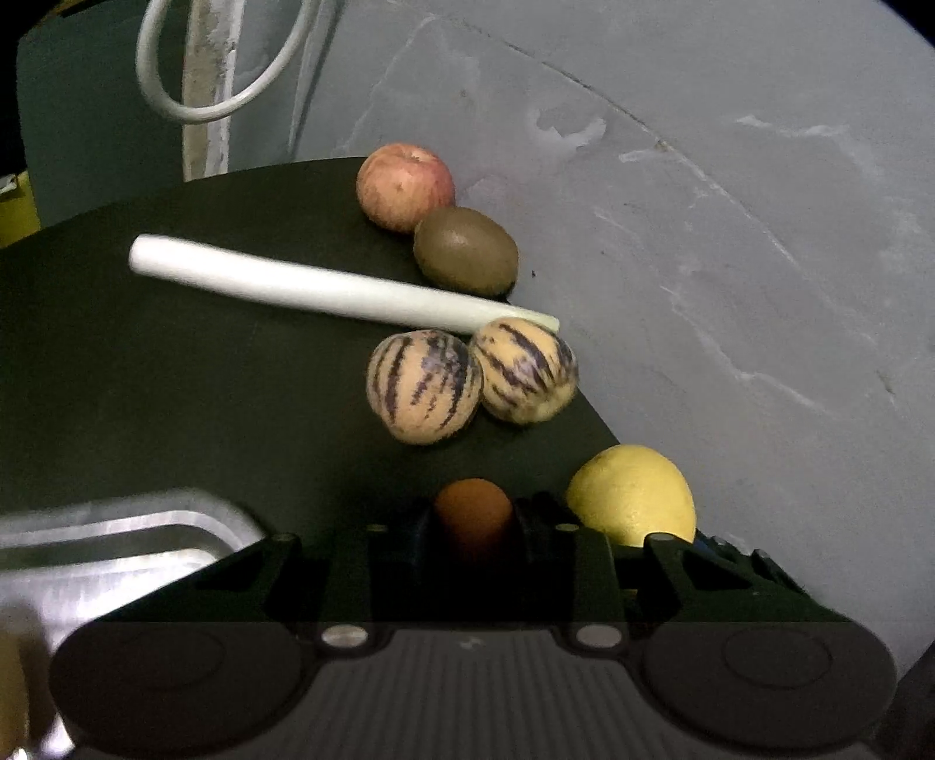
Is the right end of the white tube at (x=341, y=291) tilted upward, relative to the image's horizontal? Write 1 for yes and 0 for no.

0

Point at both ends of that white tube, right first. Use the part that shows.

(x=557, y=334) and (x=127, y=264)

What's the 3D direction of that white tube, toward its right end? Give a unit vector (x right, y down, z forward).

(0.95, 0.16, 0.28)

